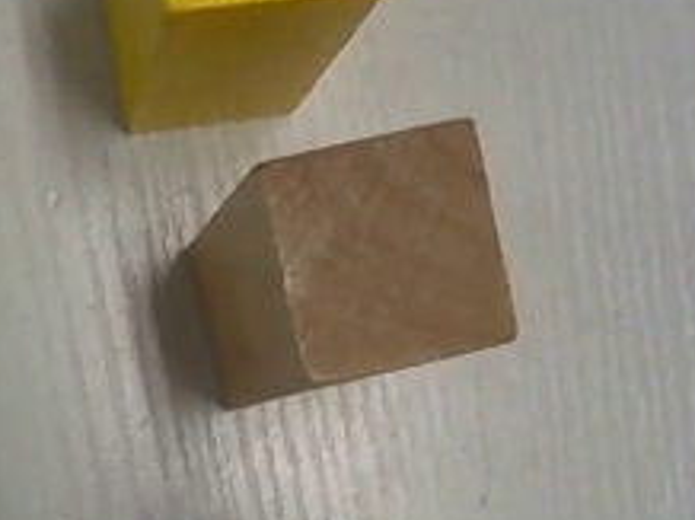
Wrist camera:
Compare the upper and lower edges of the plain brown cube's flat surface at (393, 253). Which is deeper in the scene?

Upper

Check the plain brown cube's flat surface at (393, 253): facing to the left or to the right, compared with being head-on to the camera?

Right

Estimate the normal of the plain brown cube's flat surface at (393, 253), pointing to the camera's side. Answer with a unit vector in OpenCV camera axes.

[0.26, -0.16, -0.95]

